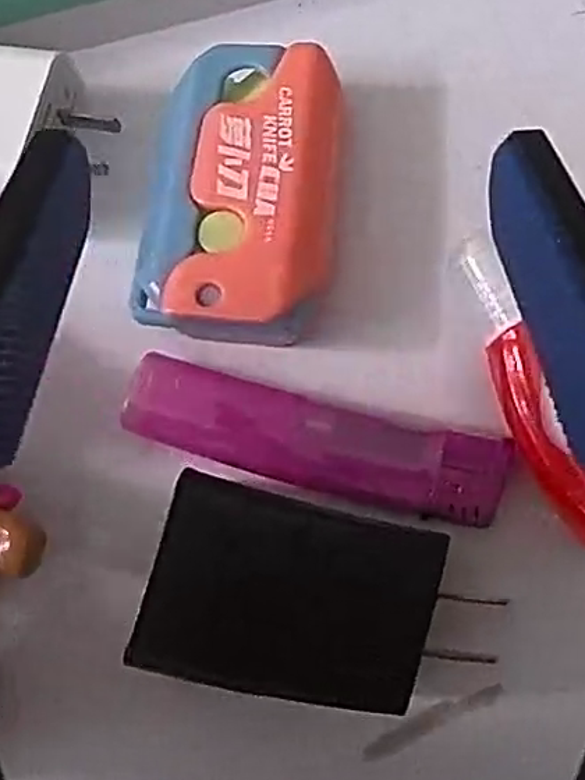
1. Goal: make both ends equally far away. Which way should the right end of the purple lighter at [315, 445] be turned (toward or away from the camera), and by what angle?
Turn it 6 degrees away from the camera
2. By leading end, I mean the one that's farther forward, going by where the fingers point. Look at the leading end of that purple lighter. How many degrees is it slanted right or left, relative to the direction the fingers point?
71 degrees left
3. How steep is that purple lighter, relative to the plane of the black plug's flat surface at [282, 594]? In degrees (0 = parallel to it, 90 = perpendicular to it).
6 degrees
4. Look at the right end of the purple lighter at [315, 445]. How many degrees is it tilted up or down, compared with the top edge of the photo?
16 degrees down
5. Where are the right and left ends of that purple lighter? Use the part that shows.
[505, 491] and [130, 382]
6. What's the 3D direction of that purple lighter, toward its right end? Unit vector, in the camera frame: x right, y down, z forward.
x=0.94, y=0.30, z=-0.15
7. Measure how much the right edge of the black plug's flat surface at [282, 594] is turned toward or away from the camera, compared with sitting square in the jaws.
0 degrees
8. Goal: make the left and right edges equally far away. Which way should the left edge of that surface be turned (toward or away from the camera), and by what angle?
0 degrees
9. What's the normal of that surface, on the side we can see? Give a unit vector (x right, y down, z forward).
x=0.02, y=-0.17, z=-0.98
